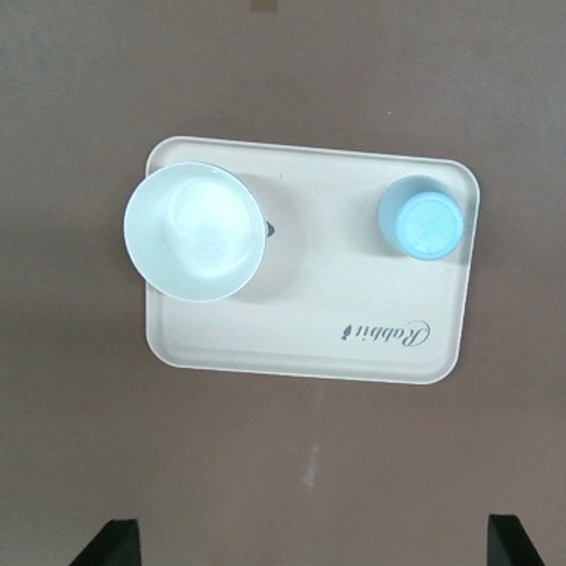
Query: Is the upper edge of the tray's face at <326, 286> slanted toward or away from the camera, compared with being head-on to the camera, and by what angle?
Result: 13 degrees toward the camera
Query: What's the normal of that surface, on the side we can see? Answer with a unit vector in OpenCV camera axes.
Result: [-0.09, 0.21, -0.97]
